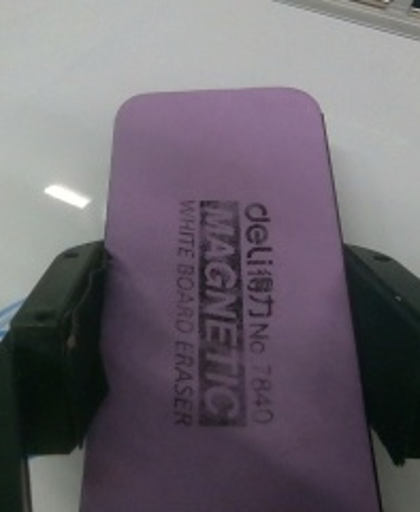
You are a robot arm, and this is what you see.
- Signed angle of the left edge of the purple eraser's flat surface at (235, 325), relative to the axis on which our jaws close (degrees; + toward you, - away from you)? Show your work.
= Normal (right, down, forward): (0.00, -0.34, -0.94)
Line between the fingertips: (1.00, 0.01, 0.08)
Result: -5
